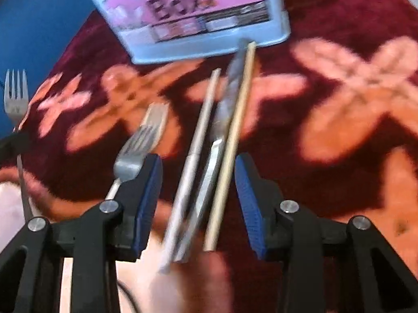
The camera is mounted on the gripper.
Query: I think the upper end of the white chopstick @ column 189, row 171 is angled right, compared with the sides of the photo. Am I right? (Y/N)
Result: Y
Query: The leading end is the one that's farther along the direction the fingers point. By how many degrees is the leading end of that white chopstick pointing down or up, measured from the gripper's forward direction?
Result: up by 38 degrees
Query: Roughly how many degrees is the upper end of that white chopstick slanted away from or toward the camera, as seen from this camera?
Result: away by 23 degrees
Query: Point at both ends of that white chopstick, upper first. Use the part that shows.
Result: column 217, row 68 and column 160, row 272
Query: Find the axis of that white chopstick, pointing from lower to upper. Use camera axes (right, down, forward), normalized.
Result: (0.21, -0.89, 0.40)
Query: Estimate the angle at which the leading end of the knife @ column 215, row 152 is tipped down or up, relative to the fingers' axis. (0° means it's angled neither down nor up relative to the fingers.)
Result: up by 38 degrees
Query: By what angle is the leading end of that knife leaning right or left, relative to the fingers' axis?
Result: right by 20 degrees
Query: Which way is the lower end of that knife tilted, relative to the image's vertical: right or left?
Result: left
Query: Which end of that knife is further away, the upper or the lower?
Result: upper
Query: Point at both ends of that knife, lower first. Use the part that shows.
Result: column 182, row 263 and column 243, row 38
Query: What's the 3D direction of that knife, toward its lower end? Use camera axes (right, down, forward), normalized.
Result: (-0.25, 0.89, -0.39)
